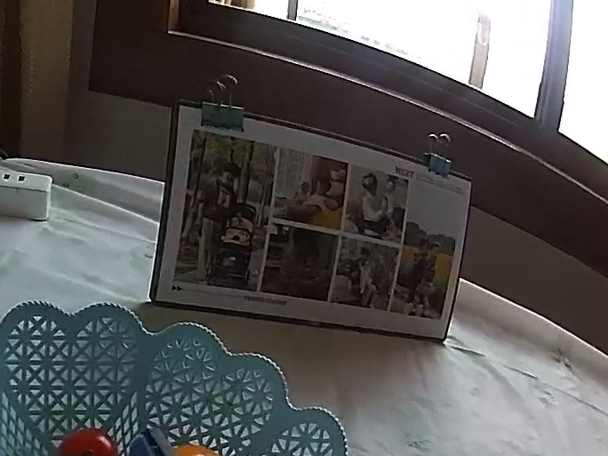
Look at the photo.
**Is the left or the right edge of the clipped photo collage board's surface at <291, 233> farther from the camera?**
right

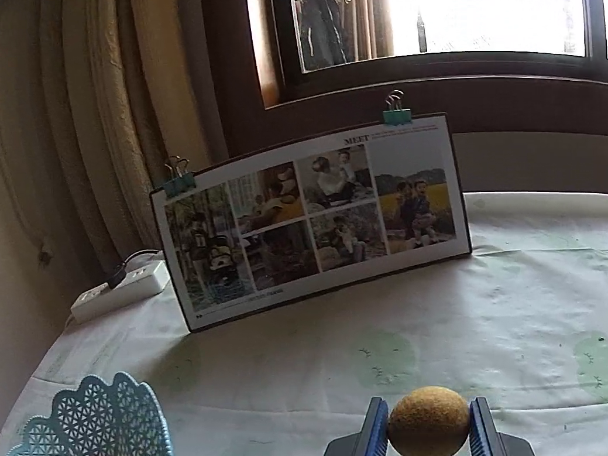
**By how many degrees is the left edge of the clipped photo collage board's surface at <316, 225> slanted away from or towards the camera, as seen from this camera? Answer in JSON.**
{"direction": "away", "degrees": 1}

